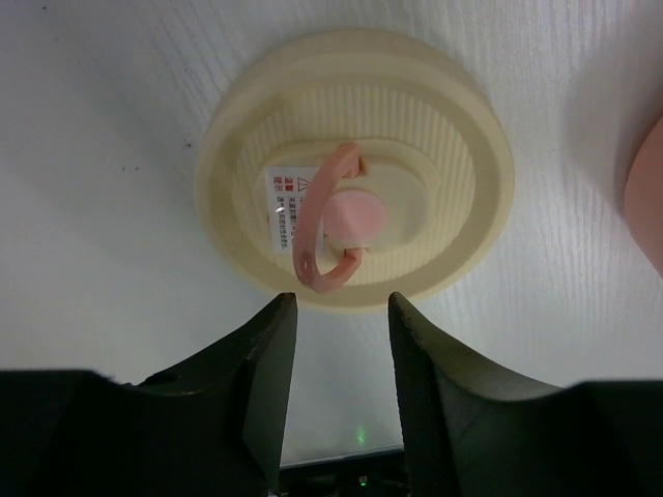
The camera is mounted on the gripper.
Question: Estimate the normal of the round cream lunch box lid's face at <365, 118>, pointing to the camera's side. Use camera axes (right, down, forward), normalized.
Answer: (0.00, 0.68, -0.73)

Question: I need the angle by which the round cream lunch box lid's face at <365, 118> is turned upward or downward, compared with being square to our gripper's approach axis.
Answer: 7° up

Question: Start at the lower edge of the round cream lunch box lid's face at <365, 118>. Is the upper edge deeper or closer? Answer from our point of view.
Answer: closer

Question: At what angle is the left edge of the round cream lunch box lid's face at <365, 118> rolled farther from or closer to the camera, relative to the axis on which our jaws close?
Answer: 1° closer

